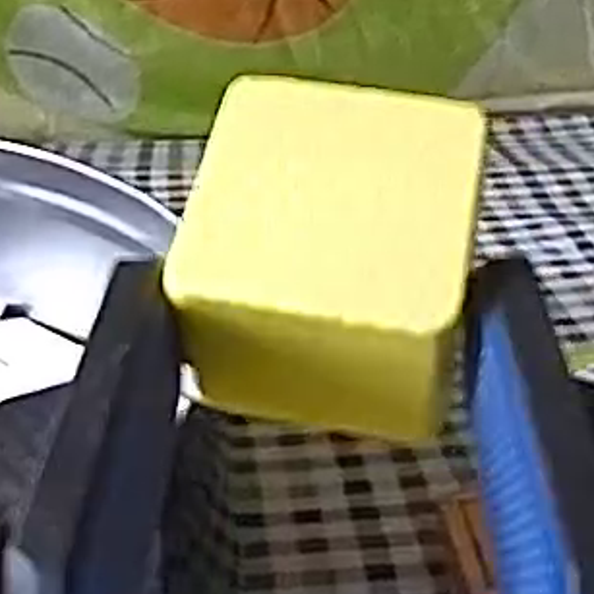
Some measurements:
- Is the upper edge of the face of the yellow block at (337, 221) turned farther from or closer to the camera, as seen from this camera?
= Farther.
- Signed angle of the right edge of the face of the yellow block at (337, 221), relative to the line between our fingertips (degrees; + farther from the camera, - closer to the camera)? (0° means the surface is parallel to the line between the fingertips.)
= -2
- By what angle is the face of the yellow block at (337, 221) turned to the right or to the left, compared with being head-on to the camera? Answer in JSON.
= {"direction": "left", "degrees": 1}
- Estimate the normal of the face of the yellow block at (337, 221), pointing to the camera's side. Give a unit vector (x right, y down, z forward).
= [-0.04, -0.51, -0.86]
